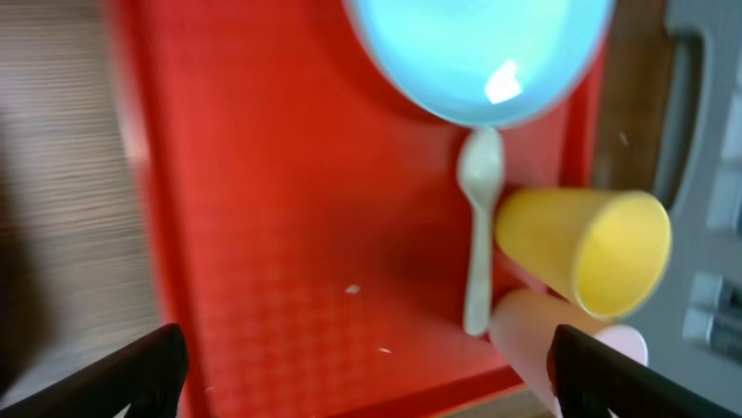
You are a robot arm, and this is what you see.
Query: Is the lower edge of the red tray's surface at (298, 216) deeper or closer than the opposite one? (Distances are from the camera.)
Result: deeper
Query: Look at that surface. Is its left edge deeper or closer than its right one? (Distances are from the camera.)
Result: closer
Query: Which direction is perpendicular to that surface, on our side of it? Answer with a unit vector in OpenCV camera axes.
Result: (0.33, 0.22, -0.92)
